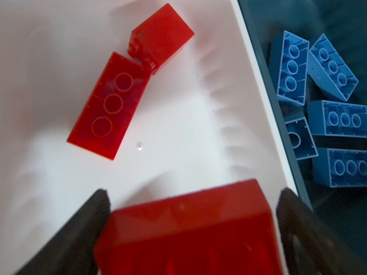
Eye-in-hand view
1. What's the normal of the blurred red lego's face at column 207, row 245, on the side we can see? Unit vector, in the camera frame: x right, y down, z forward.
(0.04, 0.34, -0.94)
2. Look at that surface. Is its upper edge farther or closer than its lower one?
closer
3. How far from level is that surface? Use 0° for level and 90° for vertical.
24 deg
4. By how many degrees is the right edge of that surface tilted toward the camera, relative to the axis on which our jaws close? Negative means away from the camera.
-3
